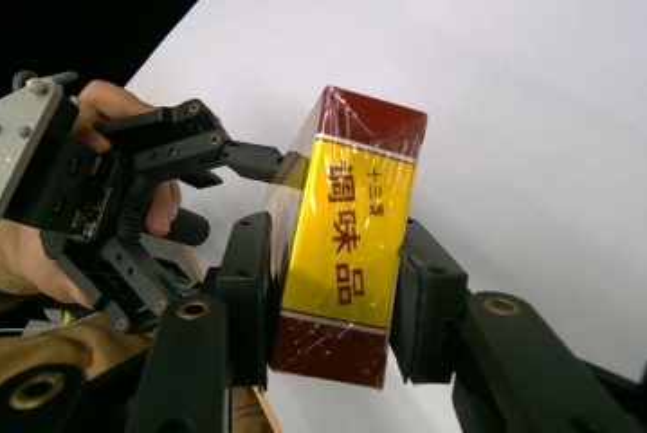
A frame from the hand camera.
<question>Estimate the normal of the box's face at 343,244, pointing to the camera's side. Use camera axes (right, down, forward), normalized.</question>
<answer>(0.14, -0.02, -0.99)</answer>
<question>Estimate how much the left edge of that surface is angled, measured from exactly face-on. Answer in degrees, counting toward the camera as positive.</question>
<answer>11</answer>
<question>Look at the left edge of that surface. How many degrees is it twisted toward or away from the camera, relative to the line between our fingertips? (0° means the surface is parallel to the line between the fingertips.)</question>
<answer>toward the camera by 3 degrees</answer>
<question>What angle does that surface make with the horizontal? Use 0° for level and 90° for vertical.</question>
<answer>38 degrees</answer>
